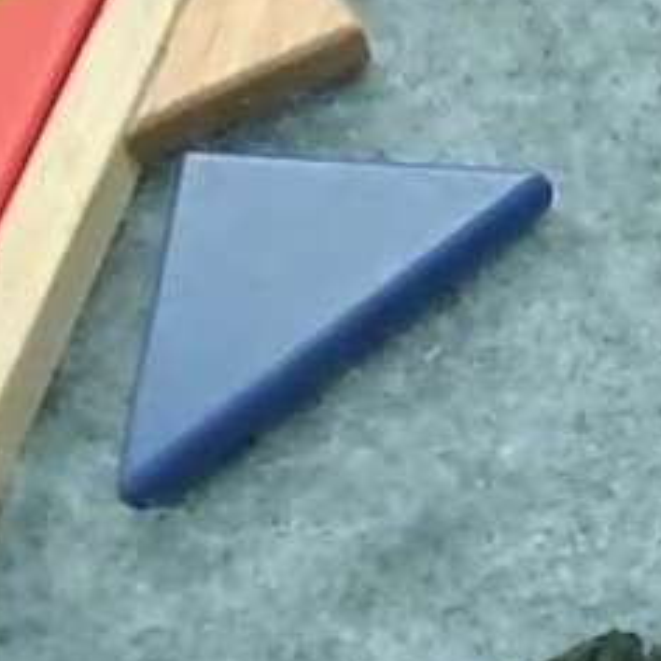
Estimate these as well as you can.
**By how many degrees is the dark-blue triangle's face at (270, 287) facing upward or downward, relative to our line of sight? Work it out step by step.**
Normal (right, down, forward): (-0.23, -0.40, -0.89)
Result: Up by 26 degrees

